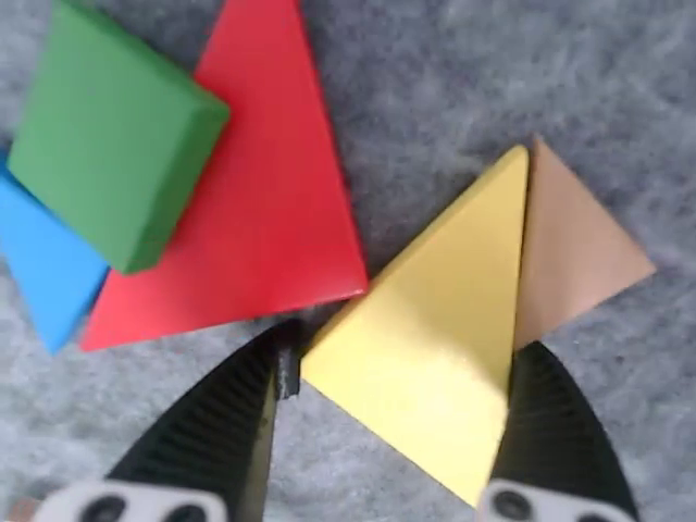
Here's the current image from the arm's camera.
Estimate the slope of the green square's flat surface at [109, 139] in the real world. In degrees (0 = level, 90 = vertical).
15°
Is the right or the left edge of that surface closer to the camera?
the right edge
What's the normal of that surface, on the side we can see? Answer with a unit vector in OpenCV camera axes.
x=-0.30, y=0.28, z=-0.91
